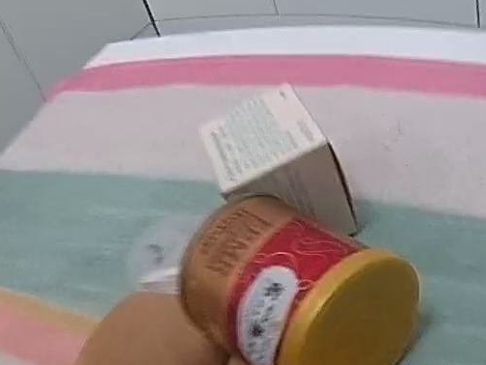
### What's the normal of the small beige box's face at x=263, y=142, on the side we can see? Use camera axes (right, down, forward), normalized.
x=-0.36, y=-0.71, z=-0.61

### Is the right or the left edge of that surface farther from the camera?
the left edge

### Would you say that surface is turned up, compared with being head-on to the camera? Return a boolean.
true

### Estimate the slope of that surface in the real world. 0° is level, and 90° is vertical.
1°

